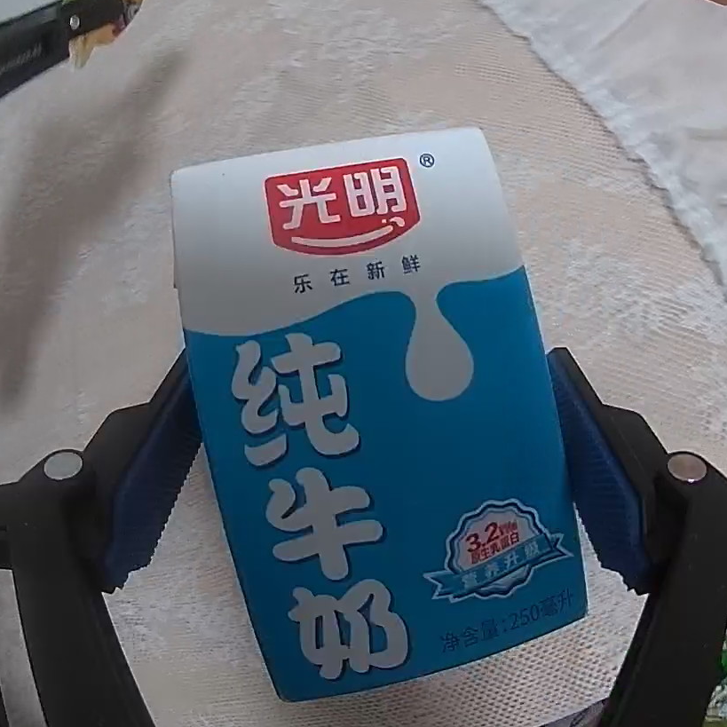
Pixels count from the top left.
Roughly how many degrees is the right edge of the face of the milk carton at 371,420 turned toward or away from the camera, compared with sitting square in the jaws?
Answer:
6 degrees away
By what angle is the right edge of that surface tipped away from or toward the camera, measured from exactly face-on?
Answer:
6 degrees away
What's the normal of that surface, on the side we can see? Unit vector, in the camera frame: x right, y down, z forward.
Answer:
(0.09, -0.08, -0.99)
